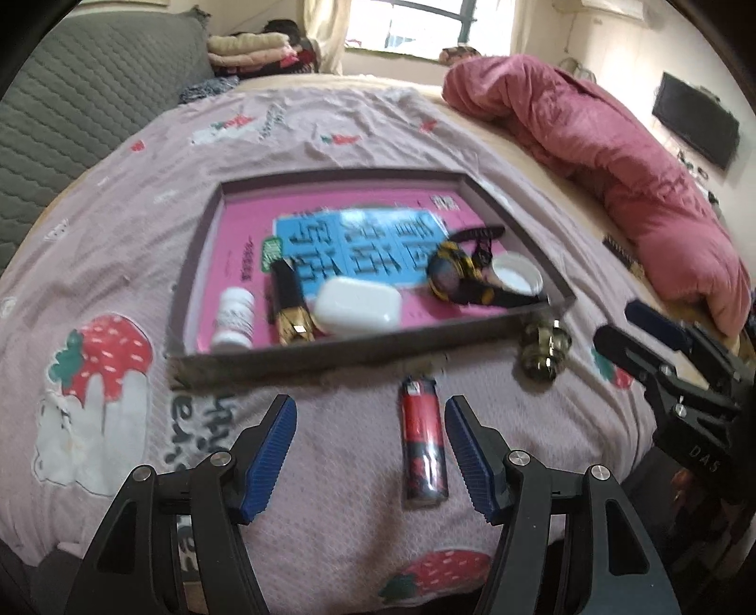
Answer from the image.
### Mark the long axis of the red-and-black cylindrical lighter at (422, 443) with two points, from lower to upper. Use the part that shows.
(426, 508) and (416, 377)

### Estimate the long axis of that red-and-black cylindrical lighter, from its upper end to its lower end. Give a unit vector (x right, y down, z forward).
[0.01, 0.71, -0.70]

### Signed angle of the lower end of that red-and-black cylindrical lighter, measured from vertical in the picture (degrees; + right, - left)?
4

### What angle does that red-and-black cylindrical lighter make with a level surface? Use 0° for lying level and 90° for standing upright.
7°

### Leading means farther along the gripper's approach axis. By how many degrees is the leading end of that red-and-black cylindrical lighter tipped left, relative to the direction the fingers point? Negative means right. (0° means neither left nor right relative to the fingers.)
0

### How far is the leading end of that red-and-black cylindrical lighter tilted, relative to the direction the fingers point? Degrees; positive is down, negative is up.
-33

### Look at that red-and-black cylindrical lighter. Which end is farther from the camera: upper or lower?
the upper end

